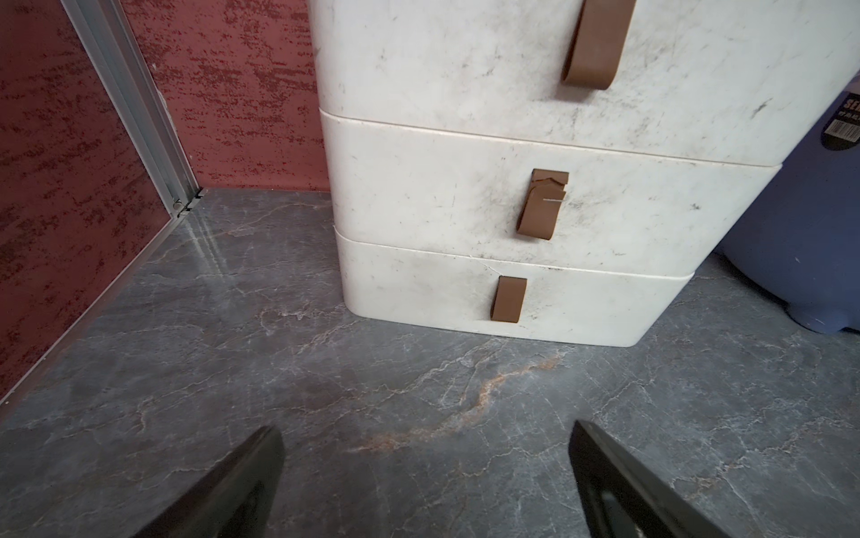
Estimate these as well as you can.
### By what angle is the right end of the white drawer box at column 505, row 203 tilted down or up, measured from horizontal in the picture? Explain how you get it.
Ends: right column 756, row 235; left column 320, row 179
Result: down by 7 degrees

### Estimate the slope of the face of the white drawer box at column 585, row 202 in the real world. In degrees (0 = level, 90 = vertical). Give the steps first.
Normal (right, down, forward): (-0.03, 0.64, -0.77)
Up: (0.09, -0.75, -0.65)
Result: 89 degrees

